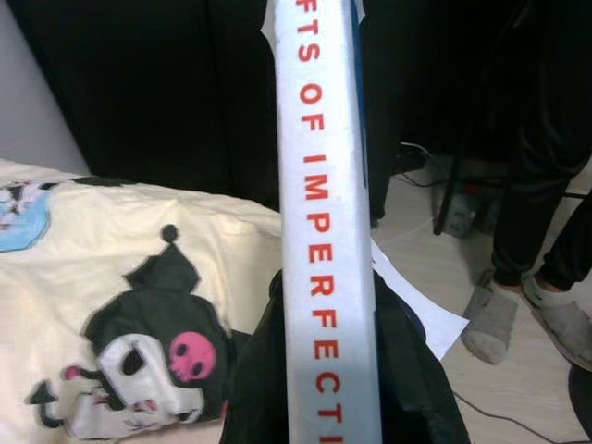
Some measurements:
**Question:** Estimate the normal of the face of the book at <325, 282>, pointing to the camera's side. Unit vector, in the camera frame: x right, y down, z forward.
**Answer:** [-0.19, -0.12, -0.97]

